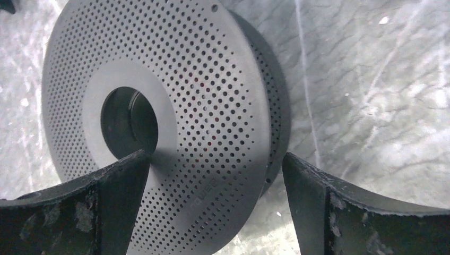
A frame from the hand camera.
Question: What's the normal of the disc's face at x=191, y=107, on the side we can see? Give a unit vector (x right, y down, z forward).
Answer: [-0.44, 0.14, -0.89]

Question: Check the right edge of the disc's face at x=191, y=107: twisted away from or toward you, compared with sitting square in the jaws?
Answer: toward

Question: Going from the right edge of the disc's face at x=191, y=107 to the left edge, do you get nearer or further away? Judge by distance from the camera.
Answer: further away

